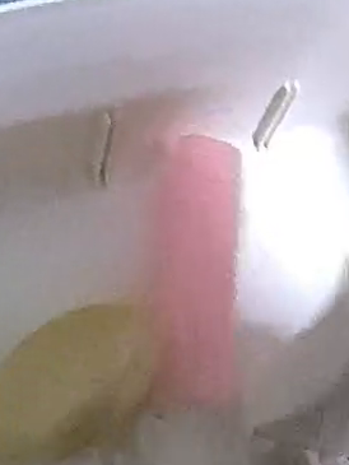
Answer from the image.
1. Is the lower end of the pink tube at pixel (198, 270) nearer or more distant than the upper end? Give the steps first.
Ends: lower (195, 405); upper (196, 134)
Axis, upper to lower (right, down, forward): x=-0.02, y=0.87, z=-0.49
Result: Nearer.
